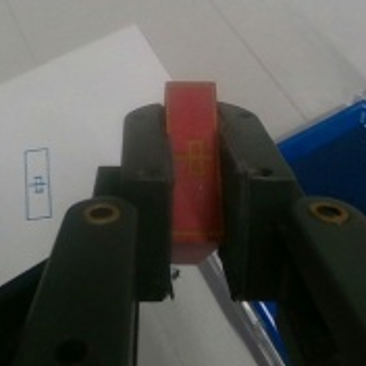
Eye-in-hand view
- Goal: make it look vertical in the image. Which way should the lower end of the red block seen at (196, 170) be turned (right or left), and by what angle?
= turn it 3° left
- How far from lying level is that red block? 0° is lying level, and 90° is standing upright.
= 3°
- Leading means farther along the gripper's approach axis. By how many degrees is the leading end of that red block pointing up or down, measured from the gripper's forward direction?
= 46° up
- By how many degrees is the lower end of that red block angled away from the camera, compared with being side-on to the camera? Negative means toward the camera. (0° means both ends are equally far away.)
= -20
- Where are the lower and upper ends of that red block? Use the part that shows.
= (200, 263) and (191, 81)
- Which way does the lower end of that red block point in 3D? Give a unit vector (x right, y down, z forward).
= (0.03, 0.95, -0.31)
